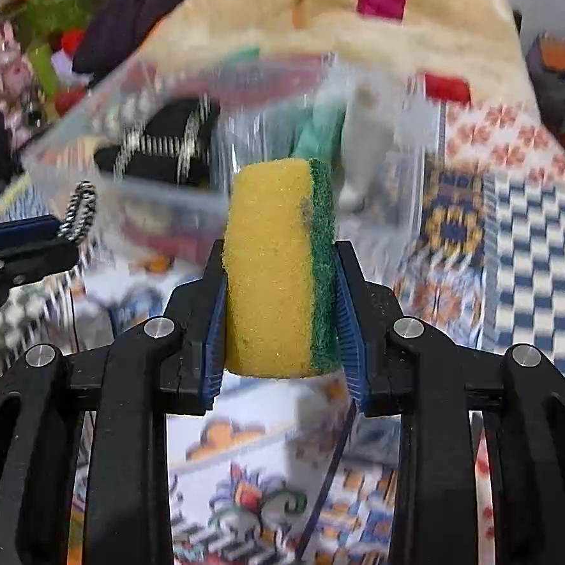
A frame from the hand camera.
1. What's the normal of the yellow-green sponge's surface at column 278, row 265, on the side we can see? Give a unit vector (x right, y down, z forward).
[-0.20, -0.19, -0.96]
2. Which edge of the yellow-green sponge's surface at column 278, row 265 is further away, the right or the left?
left
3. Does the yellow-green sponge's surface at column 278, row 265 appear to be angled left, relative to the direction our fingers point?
yep
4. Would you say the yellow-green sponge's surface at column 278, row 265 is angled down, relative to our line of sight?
nope
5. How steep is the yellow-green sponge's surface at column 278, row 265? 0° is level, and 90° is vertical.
22°
